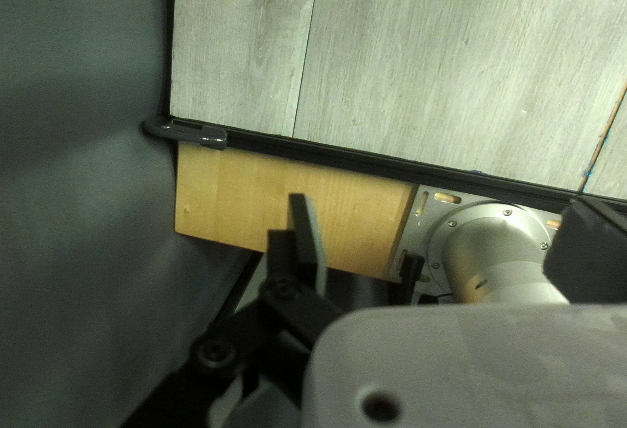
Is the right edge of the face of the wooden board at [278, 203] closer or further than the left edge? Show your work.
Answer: Normal (right, down, forward): x=-0.15, y=0.36, z=-0.92
Result: Closer
